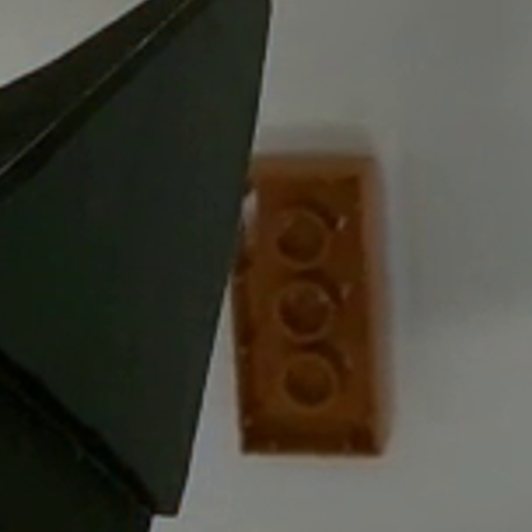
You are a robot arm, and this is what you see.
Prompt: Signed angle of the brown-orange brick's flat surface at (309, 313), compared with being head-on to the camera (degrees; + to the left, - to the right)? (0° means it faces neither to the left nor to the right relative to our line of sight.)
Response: 17

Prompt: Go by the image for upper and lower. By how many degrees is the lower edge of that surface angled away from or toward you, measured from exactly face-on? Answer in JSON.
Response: {"direction": "away", "degrees": 24}

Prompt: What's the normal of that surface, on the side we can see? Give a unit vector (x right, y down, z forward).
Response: x=-0.29, y=0.37, z=-0.88

